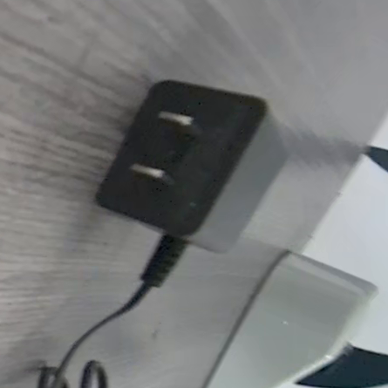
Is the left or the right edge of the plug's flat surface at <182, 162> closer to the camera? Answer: Right.
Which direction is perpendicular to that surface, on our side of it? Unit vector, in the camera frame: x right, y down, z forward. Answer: x=-0.27, y=0.04, z=-0.96
